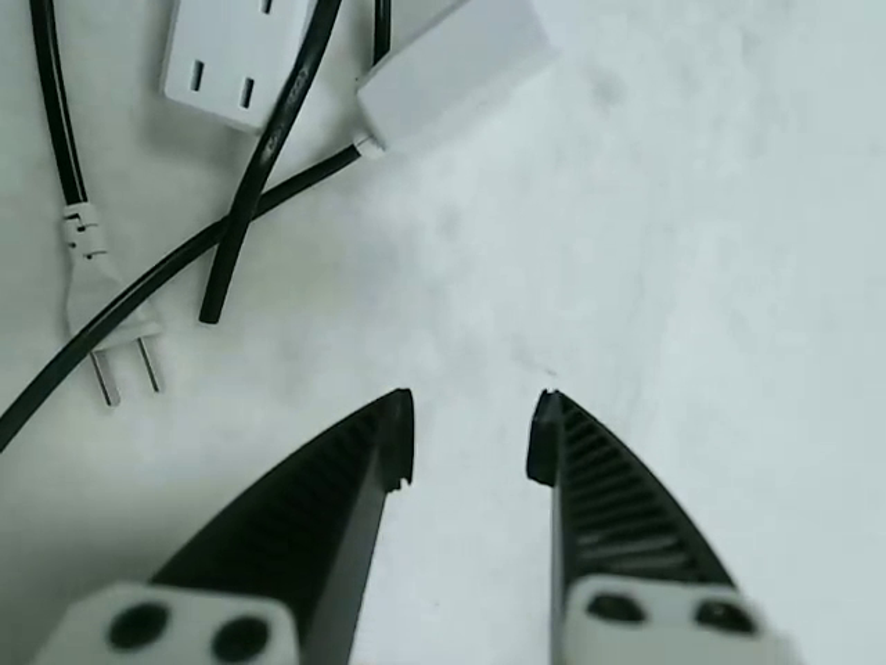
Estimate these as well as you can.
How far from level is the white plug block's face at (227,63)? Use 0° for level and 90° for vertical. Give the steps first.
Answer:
Normal (right, down, forward): (0.07, 0.13, -0.99)
Up: (0.08, 0.14, -0.99)
Result: 1°
